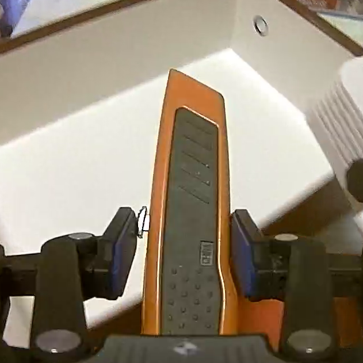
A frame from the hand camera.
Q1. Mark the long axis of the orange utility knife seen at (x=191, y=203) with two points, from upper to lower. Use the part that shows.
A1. (x=191, y=69) and (x=189, y=335)

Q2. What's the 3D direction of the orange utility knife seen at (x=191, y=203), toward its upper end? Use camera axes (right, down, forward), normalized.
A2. (0.02, -0.86, 0.51)

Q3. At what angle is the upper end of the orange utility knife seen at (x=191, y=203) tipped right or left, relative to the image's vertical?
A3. 0°.

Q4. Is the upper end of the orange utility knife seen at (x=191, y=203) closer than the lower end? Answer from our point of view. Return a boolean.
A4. False

